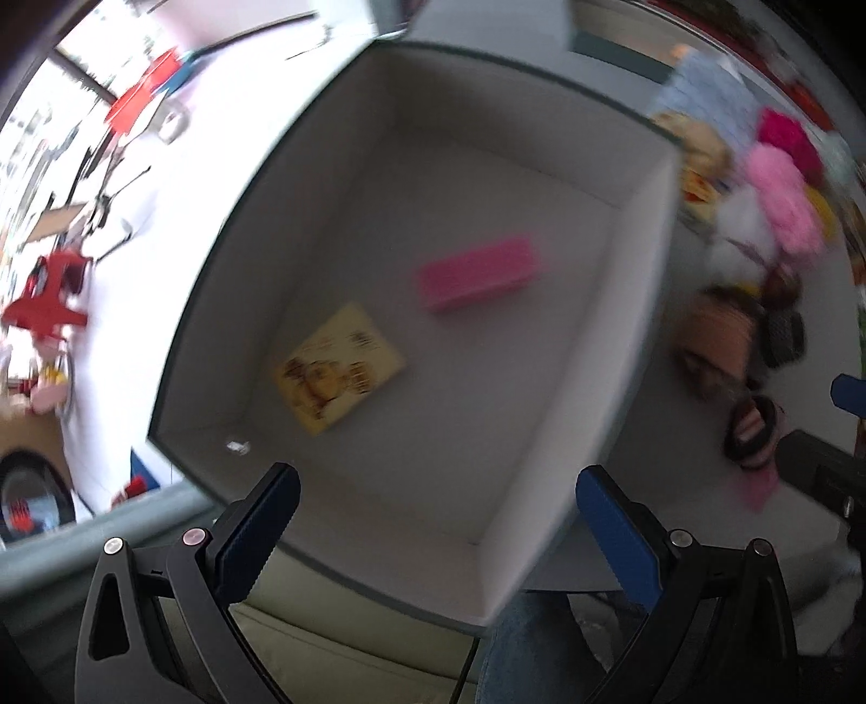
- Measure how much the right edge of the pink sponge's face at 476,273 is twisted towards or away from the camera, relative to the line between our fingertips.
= 4° towards.
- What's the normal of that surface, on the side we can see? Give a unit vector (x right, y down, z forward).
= x=-0.06, y=-0.04, z=-1.00
